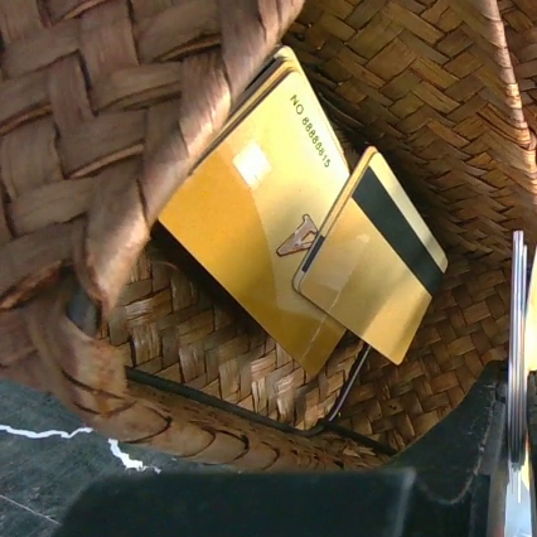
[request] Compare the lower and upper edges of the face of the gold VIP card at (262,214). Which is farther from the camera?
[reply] lower
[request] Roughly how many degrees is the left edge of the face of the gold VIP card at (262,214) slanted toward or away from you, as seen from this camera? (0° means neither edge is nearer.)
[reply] 44° toward
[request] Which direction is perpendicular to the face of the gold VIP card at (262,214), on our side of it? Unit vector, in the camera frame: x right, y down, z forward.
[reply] [0.69, 0.26, -0.68]
